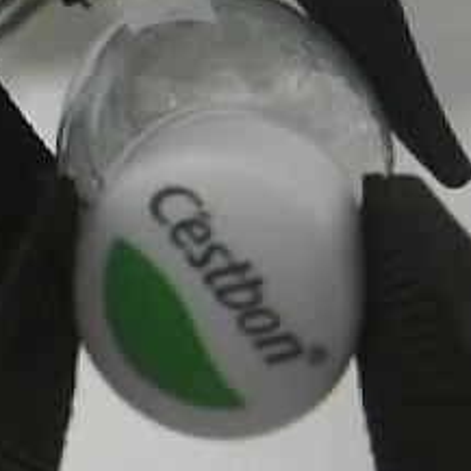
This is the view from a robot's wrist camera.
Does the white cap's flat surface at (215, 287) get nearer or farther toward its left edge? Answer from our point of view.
Farther.
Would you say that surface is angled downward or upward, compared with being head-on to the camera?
Downward.
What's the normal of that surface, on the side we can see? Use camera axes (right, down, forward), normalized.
x=-0.11, y=0.34, z=-0.94
